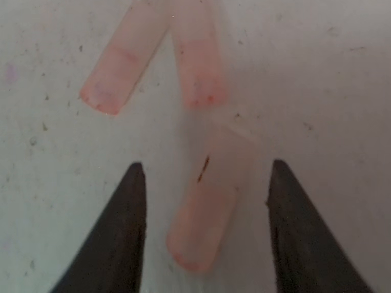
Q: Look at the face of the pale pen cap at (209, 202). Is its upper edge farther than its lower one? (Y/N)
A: N
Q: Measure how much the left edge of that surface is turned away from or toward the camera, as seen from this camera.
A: Away by 8 deg
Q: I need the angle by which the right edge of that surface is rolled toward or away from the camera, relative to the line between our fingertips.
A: Toward by 10 deg
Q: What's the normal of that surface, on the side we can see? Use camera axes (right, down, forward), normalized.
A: x=-0.17, y=0.15, z=-0.97
